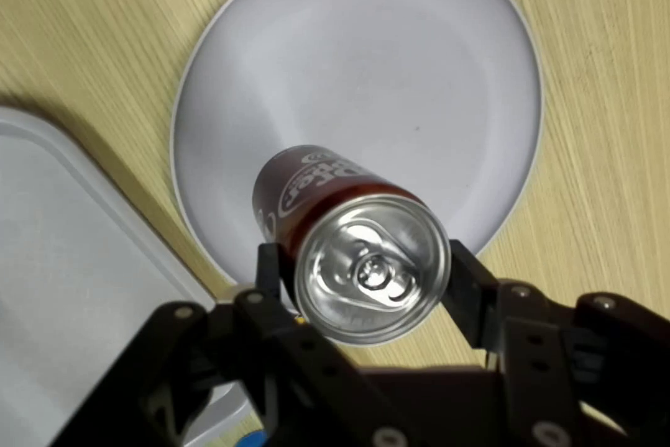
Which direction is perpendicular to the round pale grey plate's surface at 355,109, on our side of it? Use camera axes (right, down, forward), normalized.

x=0.30, y=0.38, z=-0.87

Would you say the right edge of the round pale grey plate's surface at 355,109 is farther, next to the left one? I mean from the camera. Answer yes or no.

yes

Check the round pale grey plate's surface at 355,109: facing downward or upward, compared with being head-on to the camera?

down

